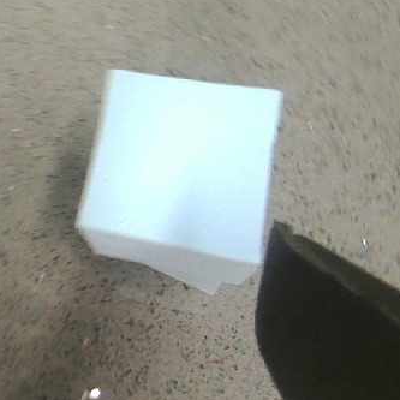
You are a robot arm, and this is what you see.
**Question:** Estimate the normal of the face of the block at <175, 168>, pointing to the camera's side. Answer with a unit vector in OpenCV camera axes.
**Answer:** [0.08, -0.21, -0.98]

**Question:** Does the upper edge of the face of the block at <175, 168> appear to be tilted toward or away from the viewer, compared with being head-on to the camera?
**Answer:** away

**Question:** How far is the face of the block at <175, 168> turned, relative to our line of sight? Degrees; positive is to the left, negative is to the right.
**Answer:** -2

